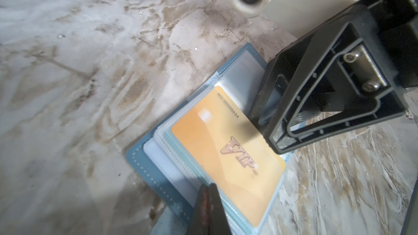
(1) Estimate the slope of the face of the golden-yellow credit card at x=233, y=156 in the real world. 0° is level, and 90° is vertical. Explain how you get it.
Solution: Normal (right, down, forward): [0.38, -0.28, -0.88]
Up: [0.40, -0.33, -0.86]
Result: 3°
